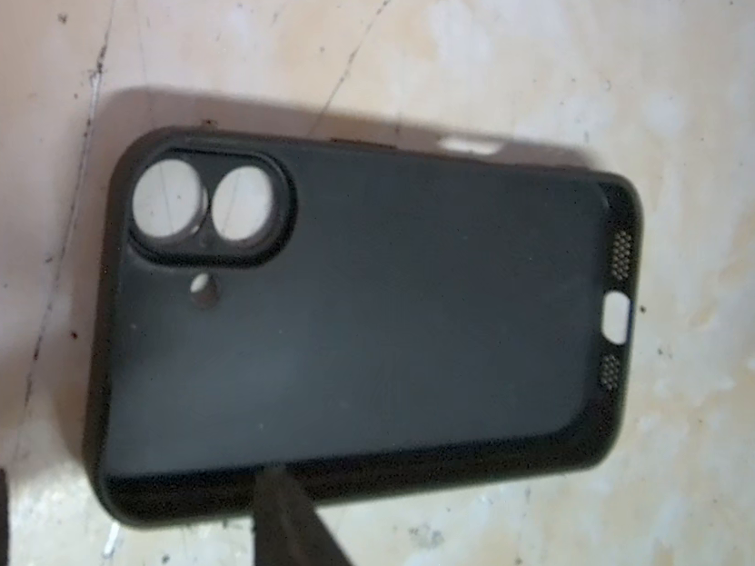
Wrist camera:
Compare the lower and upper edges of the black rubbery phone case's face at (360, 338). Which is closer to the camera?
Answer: Upper.
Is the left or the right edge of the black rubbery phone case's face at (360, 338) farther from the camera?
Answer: Right.
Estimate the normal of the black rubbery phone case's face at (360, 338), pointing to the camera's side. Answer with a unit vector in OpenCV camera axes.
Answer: [0.65, 0.20, -0.73]
